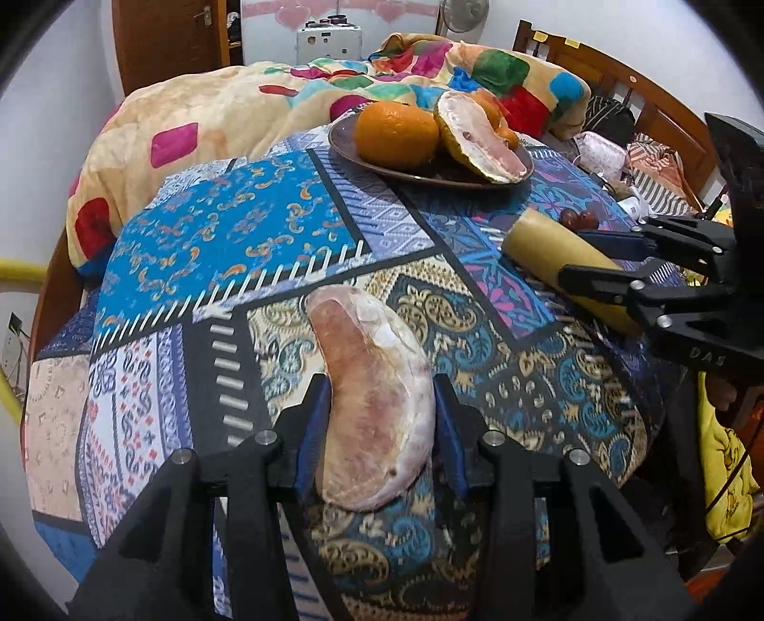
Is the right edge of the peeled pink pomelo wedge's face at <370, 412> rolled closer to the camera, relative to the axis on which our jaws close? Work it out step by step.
Normal (right, down, forward): [-0.29, -0.42, -0.86]
Line between the fingertips: [1.00, 0.01, 0.01]
Result: Yes

